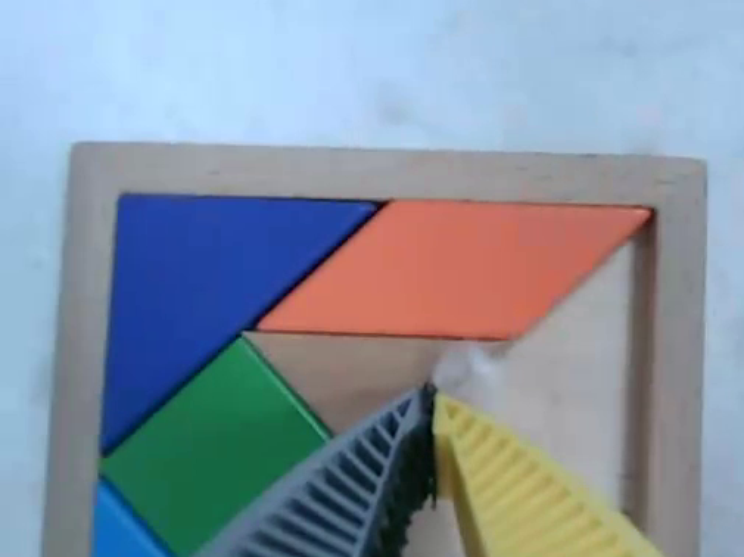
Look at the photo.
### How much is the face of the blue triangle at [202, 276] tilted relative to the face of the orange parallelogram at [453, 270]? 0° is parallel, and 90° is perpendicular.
1 degree

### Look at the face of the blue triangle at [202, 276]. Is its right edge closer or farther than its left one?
Closer

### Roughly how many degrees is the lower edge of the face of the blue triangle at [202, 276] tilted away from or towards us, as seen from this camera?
Towards us by 6 degrees

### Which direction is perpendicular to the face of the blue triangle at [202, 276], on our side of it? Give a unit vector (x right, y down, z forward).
x=-0.16, y=-0.10, z=-0.98

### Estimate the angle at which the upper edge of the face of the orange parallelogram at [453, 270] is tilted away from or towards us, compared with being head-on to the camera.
Away from us by 8 degrees

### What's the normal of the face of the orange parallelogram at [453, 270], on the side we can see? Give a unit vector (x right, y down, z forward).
x=-0.15, y=-0.12, z=-0.98

